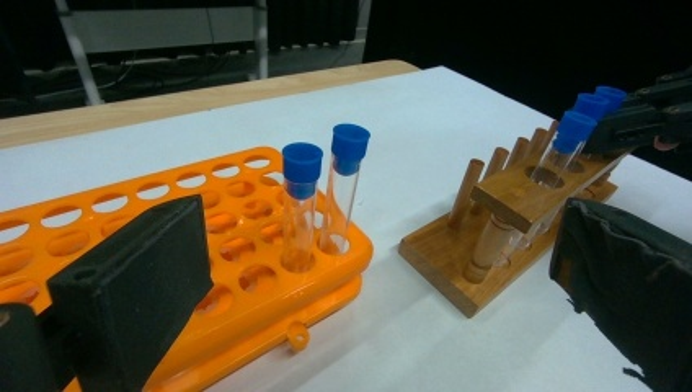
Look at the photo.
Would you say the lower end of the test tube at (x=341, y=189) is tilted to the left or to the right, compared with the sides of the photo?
To the left
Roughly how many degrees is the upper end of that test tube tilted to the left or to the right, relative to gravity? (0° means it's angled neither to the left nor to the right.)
To the right by 1 degree
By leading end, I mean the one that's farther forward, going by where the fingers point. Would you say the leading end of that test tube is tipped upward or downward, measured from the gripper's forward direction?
Downward
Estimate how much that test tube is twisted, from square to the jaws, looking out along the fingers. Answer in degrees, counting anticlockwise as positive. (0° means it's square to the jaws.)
-9
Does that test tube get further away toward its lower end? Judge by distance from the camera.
Yes
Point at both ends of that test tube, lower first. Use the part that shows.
(x=330, y=253) and (x=353, y=124)
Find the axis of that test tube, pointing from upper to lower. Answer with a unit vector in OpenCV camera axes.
[-0.15, 0.78, 0.61]
